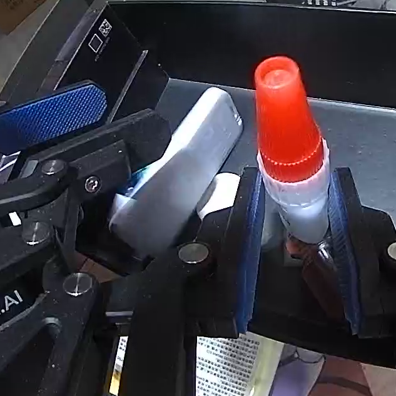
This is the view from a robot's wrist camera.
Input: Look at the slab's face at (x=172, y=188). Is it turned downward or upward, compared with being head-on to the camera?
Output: down
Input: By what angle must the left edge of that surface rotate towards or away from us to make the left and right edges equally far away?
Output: turn it 41 degrees away from us
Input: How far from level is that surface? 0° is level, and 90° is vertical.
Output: 78 degrees
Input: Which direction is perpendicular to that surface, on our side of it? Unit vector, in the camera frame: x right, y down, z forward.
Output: x=0.68, y=0.27, z=-0.68
